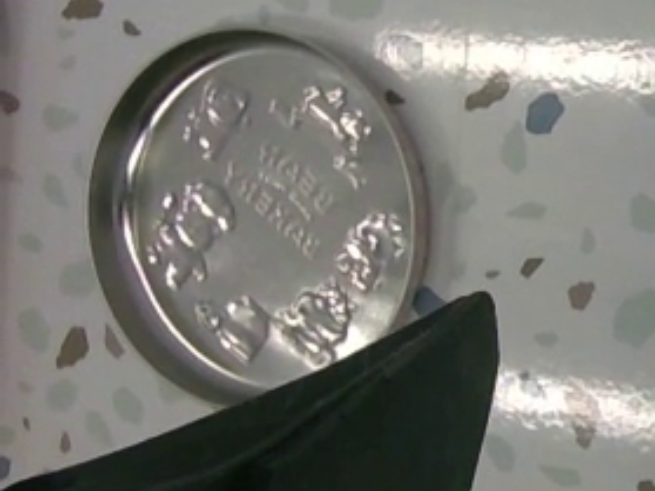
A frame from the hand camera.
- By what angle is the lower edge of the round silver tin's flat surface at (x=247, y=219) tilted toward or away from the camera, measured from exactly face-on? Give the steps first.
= Normal (right, down, forward): [-0.61, 0.09, -0.79]
Result: Away by 5 degrees.
